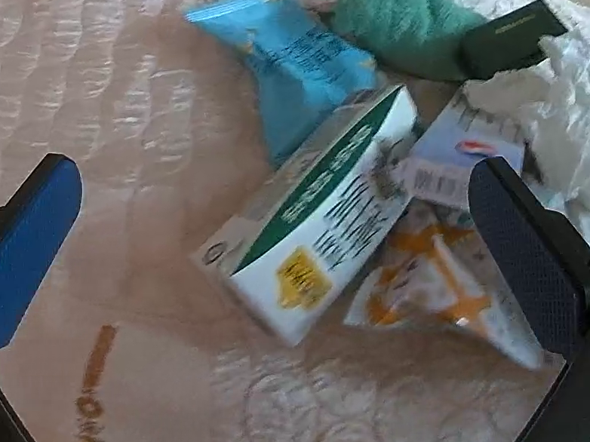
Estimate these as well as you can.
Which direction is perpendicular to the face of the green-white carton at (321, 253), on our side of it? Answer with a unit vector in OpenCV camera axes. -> x=0.59, y=0.16, z=-0.79
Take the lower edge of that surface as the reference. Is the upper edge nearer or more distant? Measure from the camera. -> Nearer
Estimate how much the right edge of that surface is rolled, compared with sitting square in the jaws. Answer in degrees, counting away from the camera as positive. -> 33
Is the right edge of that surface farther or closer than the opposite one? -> Farther
